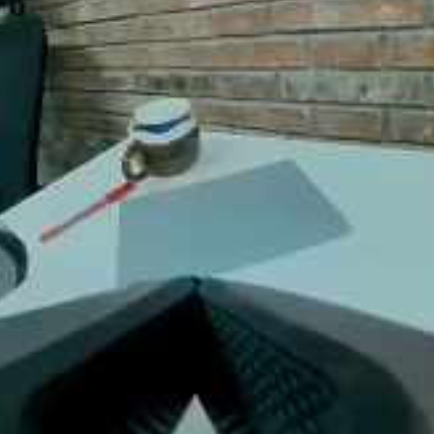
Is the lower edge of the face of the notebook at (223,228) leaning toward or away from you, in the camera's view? Toward me
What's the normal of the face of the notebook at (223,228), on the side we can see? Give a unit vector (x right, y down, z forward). (-0.18, -0.80, -0.57)
